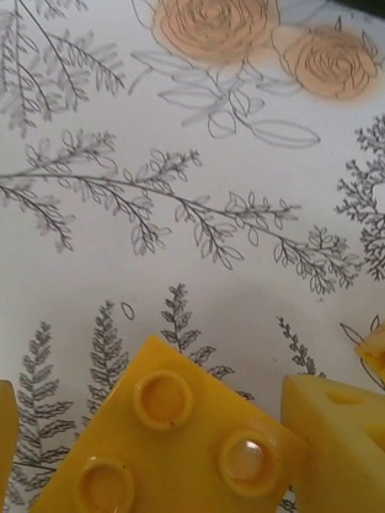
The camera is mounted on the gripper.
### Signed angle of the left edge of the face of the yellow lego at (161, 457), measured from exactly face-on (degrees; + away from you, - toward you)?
6

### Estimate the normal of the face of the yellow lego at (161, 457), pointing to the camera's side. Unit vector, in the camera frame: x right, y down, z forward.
x=-0.04, y=-0.27, z=-0.96

